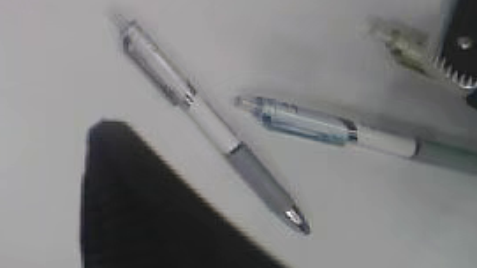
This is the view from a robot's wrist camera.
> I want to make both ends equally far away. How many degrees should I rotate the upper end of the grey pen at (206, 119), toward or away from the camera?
Turn it 7 degrees away from the camera
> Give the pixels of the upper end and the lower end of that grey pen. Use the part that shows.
(115, 18) and (308, 232)
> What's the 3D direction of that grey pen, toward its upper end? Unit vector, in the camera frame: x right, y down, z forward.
(-0.65, -0.75, -0.16)
